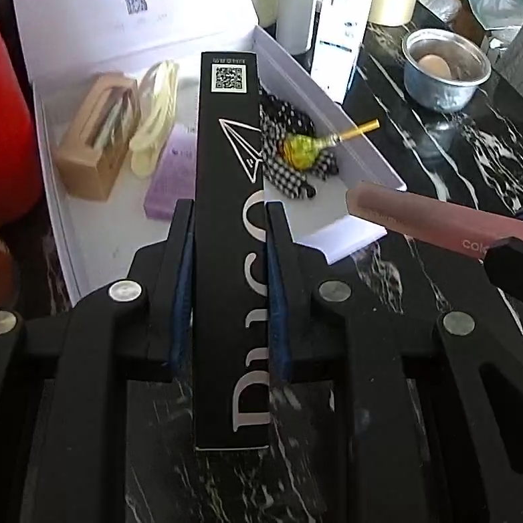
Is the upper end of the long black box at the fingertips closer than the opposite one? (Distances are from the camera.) No.
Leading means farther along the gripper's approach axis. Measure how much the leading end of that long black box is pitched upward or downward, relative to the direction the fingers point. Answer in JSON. {"direction": "up", "degrees": 43}
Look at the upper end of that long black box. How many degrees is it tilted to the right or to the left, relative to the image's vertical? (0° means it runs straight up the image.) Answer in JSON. {"direction": "right", "degrees": 1}
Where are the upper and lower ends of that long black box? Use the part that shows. 231,52 and 227,450
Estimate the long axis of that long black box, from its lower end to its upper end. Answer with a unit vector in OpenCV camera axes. [-0.02, -0.98, 0.17]
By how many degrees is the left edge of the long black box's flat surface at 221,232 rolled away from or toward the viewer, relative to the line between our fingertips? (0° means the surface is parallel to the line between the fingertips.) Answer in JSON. {"direction": "toward", "degrees": 4}
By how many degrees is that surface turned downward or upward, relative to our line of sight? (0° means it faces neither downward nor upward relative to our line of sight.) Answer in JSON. {"direction": "up", "degrees": 14}
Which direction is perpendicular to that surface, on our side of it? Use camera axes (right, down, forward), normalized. [0.16, -0.18, -0.97]
